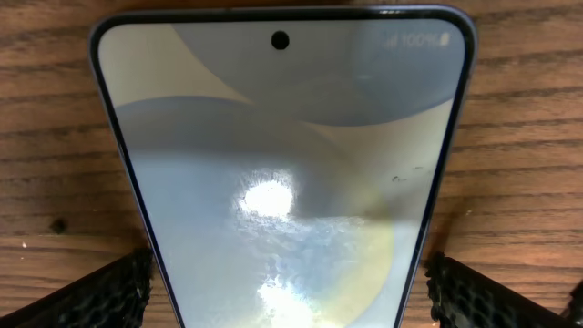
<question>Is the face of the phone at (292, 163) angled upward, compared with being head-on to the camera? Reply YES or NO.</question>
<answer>NO</answer>
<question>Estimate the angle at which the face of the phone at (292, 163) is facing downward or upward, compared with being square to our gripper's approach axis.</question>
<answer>2 degrees down</answer>
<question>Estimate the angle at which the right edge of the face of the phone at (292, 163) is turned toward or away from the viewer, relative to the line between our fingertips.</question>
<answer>1 degree away</answer>
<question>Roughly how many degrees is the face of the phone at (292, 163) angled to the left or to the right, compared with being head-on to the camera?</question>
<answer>1 degree right</answer>
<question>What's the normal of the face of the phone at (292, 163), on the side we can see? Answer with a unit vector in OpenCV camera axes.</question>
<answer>[0.01, 0.48, -0.88]</answer>
